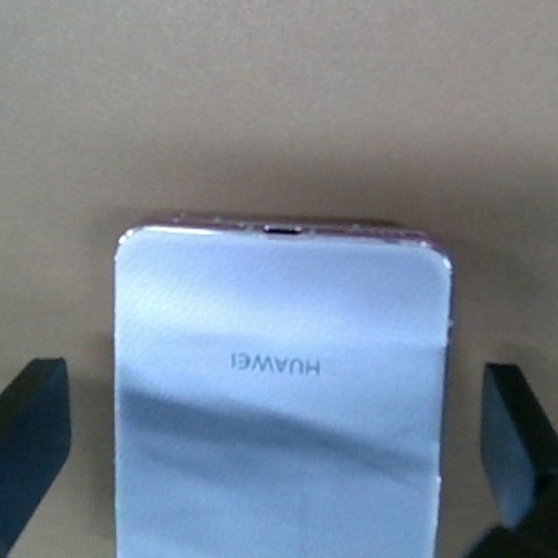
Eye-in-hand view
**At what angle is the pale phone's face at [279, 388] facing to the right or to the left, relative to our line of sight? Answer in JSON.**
{"direction": "left", "degrees": 7}

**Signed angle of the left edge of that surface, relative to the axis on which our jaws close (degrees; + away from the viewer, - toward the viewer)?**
3

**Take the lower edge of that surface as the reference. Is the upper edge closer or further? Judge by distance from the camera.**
Closer

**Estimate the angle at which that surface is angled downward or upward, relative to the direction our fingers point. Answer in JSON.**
{"direction": "up", "degrees": 2}

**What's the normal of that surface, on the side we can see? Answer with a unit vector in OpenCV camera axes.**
(-0.12, 0.29, -0.95)

